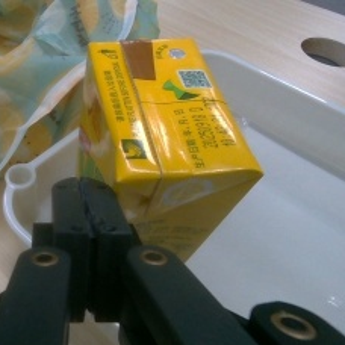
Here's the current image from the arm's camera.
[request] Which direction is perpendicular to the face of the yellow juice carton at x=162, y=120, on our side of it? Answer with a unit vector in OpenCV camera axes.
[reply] (0.24, -0.48, -0.84)
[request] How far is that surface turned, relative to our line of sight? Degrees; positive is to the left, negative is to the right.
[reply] -15
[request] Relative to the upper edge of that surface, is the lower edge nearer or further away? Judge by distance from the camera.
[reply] Nearer.
